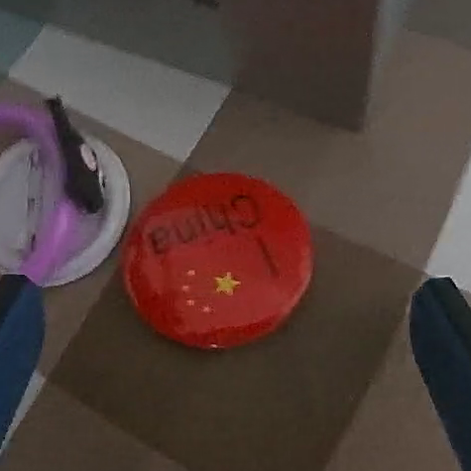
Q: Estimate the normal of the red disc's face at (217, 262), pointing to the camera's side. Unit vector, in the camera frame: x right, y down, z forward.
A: (-0.06, -0.42, -0.91)
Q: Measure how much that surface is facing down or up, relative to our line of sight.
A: 22 degrees up
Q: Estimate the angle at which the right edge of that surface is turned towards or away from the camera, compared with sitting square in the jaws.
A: 4 degrees towards
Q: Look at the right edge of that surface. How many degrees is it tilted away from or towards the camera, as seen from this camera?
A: 6 degrees towards
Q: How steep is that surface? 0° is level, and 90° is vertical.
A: 6 degrees
